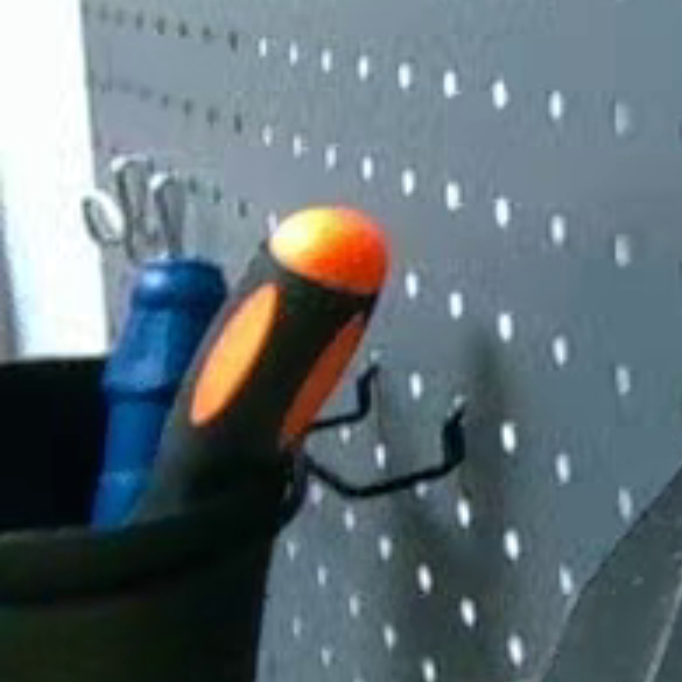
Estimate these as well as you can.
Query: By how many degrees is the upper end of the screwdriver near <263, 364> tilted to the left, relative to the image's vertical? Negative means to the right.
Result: -31
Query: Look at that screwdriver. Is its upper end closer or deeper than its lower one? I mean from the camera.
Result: closer
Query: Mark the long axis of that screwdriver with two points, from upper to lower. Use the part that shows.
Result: <355, 212> and <164, 530>
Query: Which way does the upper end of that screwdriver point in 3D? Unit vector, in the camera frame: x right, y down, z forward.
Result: x=0.42, y=-0.79, z=-0.45
